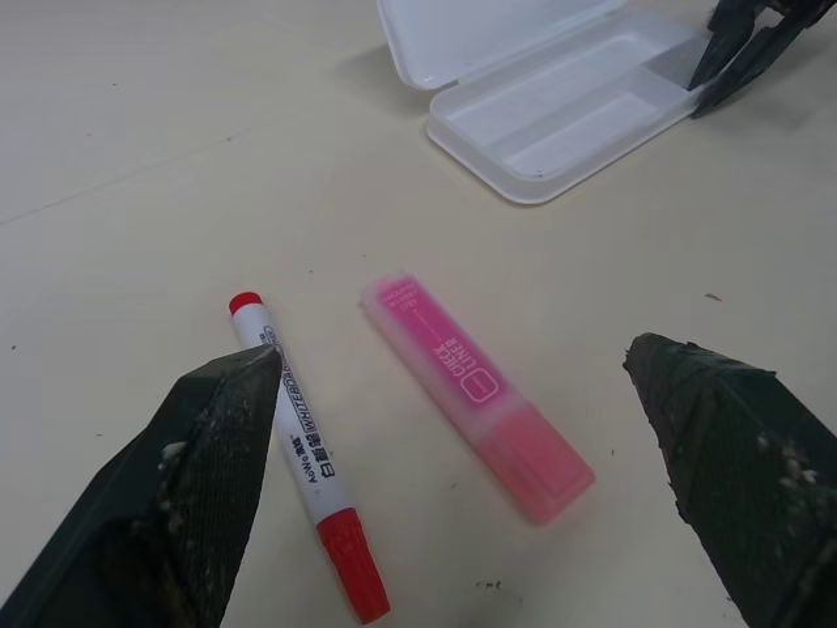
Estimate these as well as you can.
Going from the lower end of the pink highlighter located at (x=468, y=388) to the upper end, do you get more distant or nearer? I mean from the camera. more distant
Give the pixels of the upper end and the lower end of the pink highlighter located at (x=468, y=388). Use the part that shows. (x=376, y=280) and (x=568, y=504)
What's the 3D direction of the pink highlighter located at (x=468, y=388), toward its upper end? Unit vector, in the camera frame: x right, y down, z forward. (-0.59, -0.68, 0.44)
